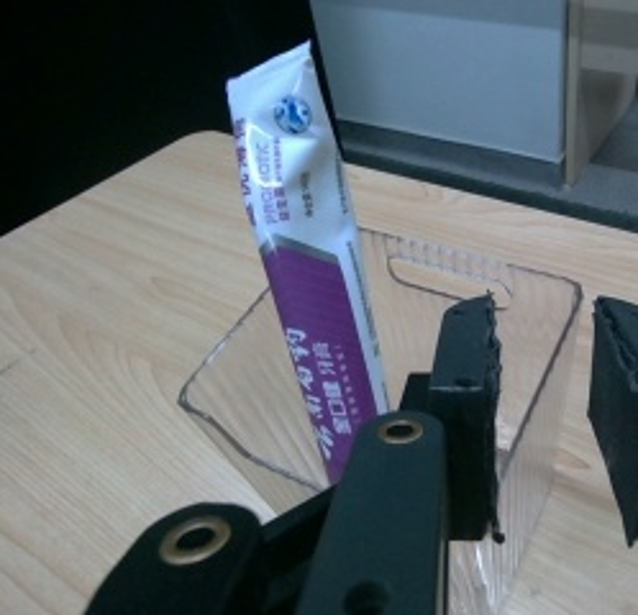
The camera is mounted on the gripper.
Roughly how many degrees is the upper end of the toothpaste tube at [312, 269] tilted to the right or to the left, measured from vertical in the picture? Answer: Left by 14°
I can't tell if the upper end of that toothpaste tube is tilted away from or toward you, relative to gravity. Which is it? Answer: Away
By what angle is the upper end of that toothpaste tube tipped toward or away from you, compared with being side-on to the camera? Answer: Toward by 5°
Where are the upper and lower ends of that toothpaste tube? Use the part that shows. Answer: [256, 46] and [363, 472]
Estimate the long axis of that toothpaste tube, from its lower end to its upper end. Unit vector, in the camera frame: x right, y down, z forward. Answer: [-0.23, -0.96, -0.14]
